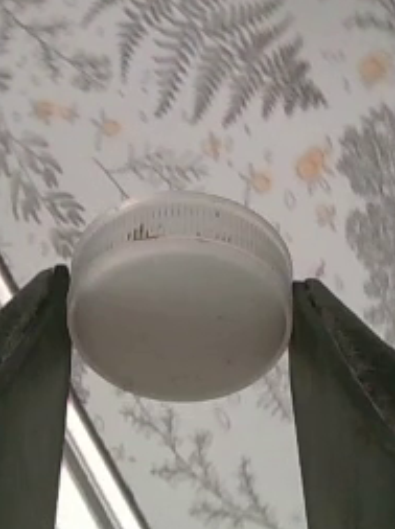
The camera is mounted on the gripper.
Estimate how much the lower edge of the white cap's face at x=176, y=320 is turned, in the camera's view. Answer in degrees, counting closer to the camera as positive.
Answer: -43
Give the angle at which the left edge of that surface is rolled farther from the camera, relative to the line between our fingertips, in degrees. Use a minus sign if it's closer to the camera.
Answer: -1
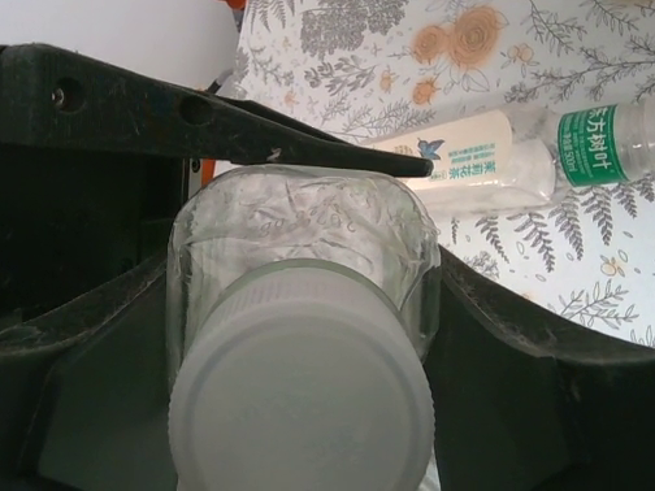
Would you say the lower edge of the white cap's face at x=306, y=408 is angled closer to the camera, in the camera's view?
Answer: nope
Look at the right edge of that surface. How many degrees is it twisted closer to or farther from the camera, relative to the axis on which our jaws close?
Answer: 4° farther
